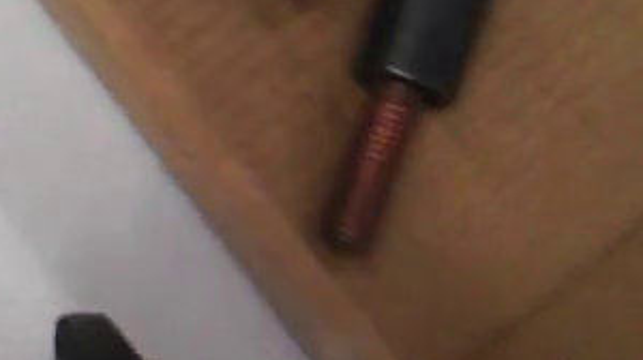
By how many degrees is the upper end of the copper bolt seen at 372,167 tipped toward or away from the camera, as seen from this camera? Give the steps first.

Ends: upper 406,83; lower 338,250
Axis, lower to upper (right, down, forward): (0.36, -0.93, 0.05)
Result: Away by 4°

